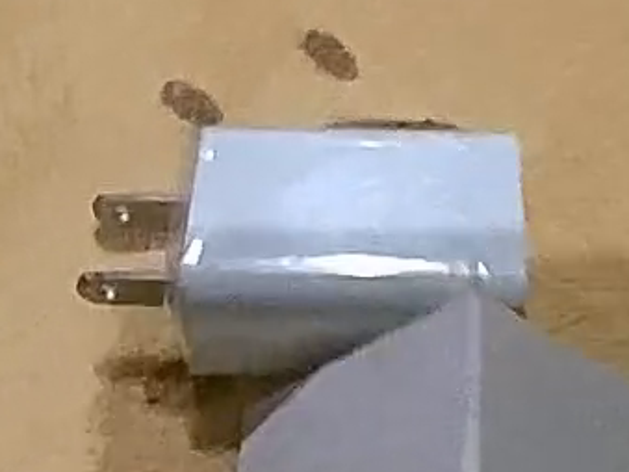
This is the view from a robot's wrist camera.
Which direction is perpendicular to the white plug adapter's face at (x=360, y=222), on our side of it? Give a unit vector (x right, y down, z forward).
(-0.09, -0.57, -0.81)
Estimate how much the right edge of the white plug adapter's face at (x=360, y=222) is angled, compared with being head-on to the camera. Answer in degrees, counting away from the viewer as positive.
-4
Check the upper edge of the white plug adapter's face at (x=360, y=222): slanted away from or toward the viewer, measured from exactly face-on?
away
